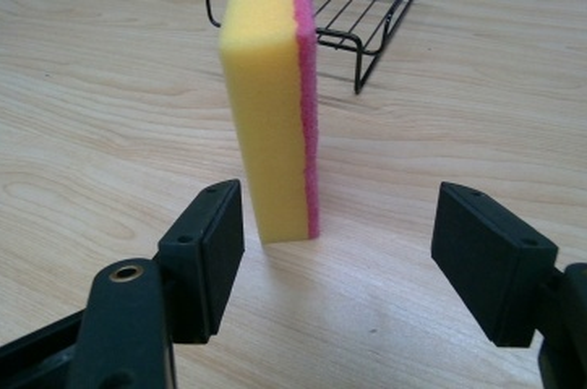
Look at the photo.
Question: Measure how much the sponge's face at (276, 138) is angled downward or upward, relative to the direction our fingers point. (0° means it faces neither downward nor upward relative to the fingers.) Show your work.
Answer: Normal (right, down, forward): (0.04, 0.76, -0.65)
Fingers: (0.04, -0.31, 0.95)
Result: 32° down.

